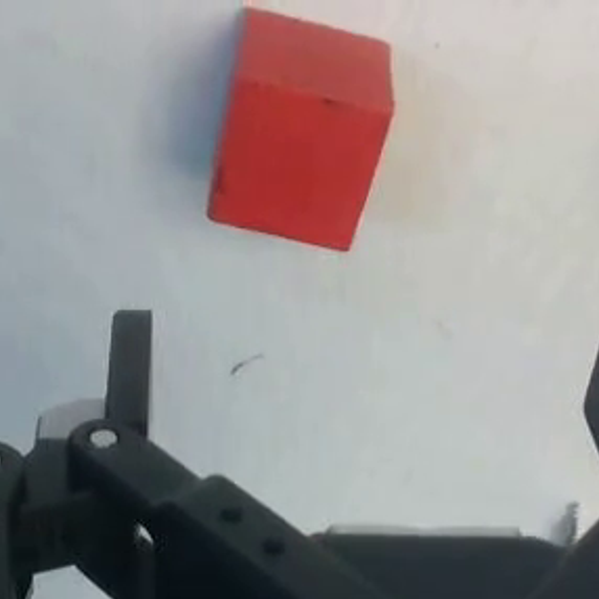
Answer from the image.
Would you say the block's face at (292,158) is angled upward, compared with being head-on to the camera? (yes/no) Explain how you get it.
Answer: Normal (right, down, forward): x=-0.04, y=0.57, z=-0.82
Result: No
